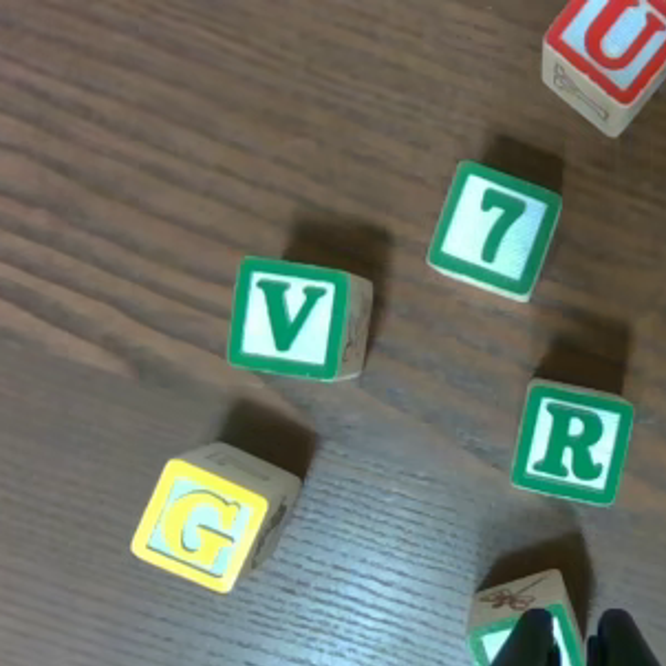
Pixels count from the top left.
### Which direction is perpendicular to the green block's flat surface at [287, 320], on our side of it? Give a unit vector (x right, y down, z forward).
[-0.25, -0.02, -0.97]

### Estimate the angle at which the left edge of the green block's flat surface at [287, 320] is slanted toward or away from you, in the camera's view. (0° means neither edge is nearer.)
Away from me by 18 degrees

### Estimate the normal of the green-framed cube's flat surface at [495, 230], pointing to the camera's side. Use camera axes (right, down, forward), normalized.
[-0.24, -0.01, -0.97]

